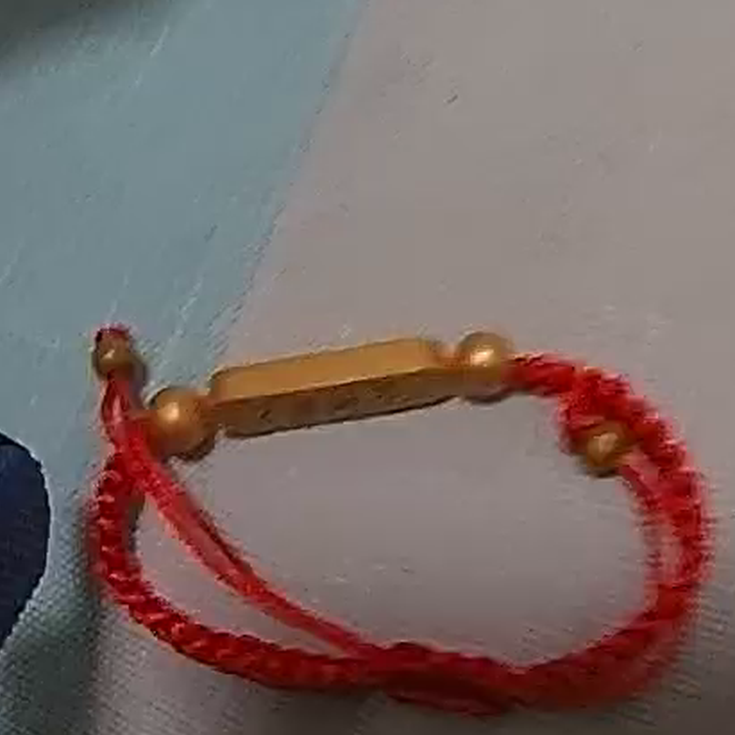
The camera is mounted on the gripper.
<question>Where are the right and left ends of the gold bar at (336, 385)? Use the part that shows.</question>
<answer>(462, 361) and (210, 408)</answer>
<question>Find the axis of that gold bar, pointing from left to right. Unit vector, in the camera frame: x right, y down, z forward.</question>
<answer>[0.97, -0.19, -0.14]</answer>
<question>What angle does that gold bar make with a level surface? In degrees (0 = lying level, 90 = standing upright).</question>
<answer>0 degrees.</answer>
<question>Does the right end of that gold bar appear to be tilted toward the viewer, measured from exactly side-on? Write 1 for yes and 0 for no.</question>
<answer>1</answer>
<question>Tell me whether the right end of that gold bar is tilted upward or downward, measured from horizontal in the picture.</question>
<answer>Up.</answer>
